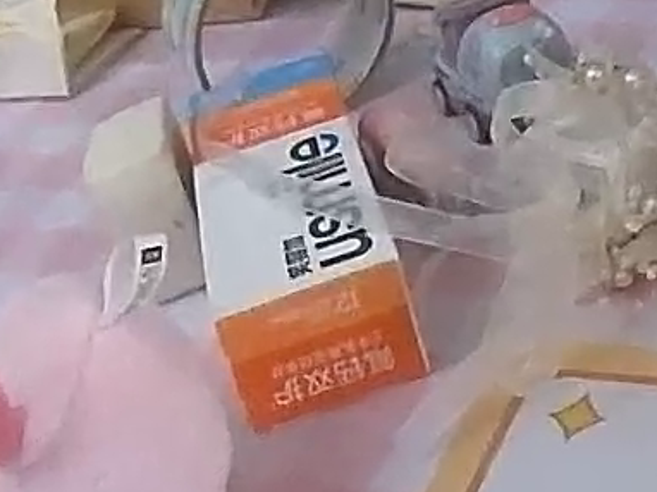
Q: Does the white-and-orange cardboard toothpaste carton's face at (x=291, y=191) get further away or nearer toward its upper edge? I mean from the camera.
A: further away
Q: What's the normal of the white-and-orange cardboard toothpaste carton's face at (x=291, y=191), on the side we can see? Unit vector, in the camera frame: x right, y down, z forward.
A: [-0.25, -0.82, -0.52]
